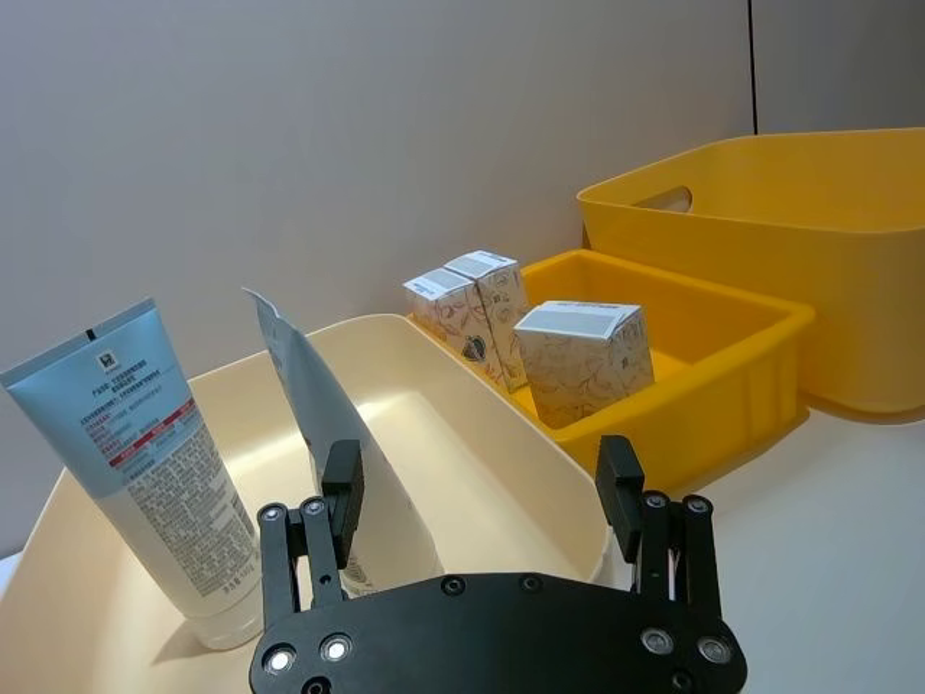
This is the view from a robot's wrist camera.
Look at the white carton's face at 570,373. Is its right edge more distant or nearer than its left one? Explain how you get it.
Normal (right, down, forward): x=-0.66, y=0.52, z=-0.55
Result: nearer
